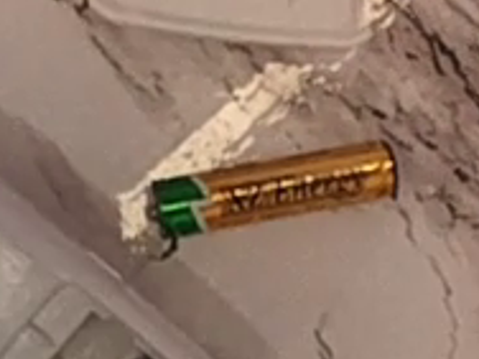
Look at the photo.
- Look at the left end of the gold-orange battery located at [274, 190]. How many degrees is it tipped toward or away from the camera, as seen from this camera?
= 13° toward the camera
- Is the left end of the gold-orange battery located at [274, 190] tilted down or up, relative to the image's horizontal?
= down
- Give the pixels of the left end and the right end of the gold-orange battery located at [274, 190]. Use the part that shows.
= [151, 214] and [397, 169]
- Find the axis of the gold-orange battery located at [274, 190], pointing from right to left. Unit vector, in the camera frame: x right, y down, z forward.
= [-0.96, 0.19, -0.19]
